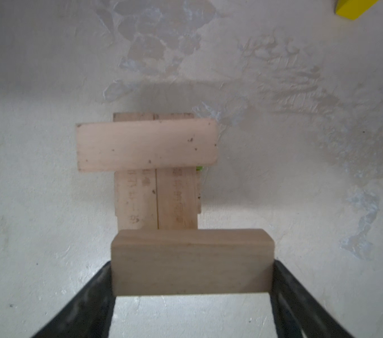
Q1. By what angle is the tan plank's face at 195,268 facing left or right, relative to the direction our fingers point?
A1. 2° right

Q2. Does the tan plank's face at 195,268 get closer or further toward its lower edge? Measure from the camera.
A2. further

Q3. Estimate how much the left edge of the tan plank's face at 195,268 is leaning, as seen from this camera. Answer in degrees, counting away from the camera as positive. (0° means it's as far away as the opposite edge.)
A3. -3

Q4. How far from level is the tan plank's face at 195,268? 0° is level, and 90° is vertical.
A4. 2°

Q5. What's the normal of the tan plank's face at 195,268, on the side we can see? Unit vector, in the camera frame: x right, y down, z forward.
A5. x=0.03, y=0.08, z=-1.00

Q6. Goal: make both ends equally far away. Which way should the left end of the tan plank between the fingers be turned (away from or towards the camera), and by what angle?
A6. turn it 2° away from the camera

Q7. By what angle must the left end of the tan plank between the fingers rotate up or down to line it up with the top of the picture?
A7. turn it 1° up

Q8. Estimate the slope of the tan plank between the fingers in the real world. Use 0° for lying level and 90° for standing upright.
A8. 1°

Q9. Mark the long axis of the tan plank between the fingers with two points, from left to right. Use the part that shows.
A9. 108,264 and 277,262

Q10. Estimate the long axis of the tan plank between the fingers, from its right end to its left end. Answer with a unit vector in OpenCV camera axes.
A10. x=-1.00, y=0.00, z=-0.02

